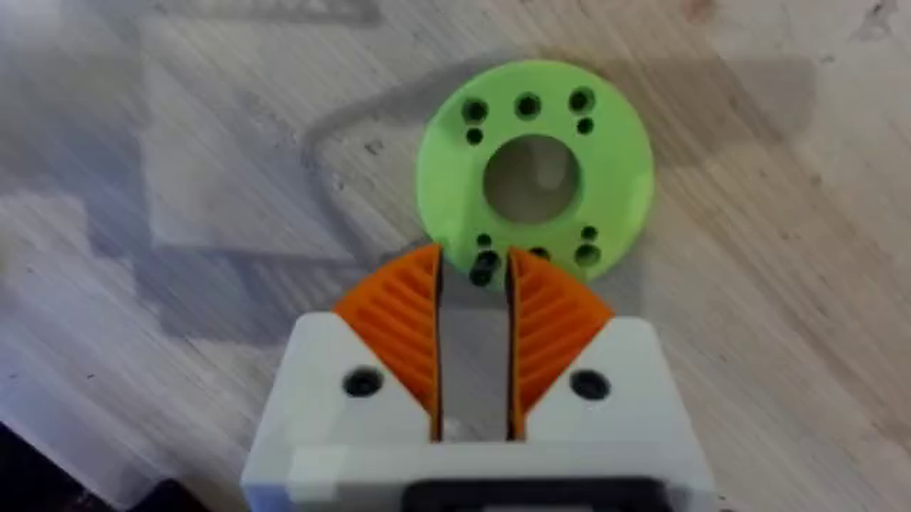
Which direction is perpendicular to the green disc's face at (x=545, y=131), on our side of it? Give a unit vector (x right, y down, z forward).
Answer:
(-0.09, 0.25, -0.97)
